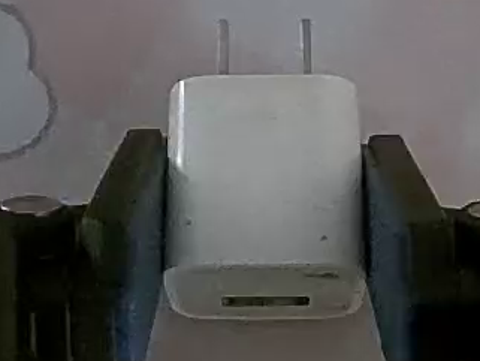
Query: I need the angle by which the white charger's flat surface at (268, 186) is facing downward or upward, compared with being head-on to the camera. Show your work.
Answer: Normal (right, down, forward): (0.00, -0.38, -0.93)
Result: upward by 22°
